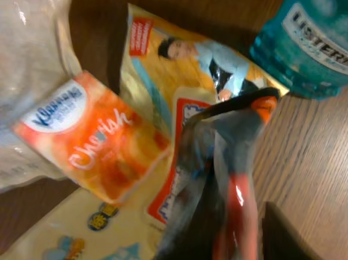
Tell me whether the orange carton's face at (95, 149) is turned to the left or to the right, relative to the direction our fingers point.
right
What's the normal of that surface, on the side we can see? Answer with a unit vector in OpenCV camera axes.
x=0.16, y=-0.19, z=-0.97
